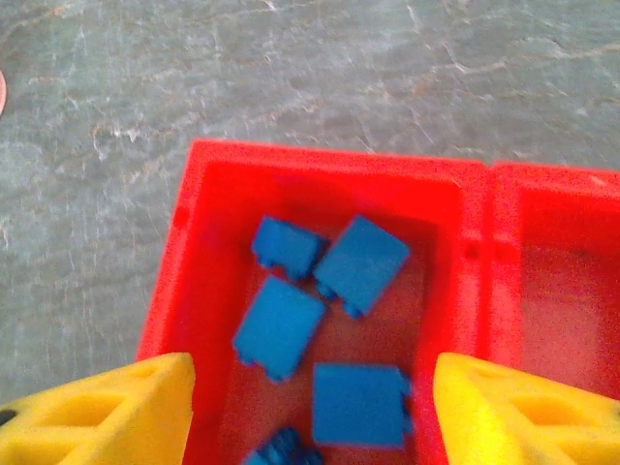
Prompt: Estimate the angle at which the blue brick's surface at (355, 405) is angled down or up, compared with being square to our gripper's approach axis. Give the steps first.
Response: Normal (right, down, forward): (-0.17, -0.27, -0.95)
Fingers: (0.01, -0.44, 0.90)
Result: 42 degrees up.

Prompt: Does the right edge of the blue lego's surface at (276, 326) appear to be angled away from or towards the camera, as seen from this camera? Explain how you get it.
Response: Normal (right, down, forward): (-0.18, -0.23, -0.96)
Result: Towards.

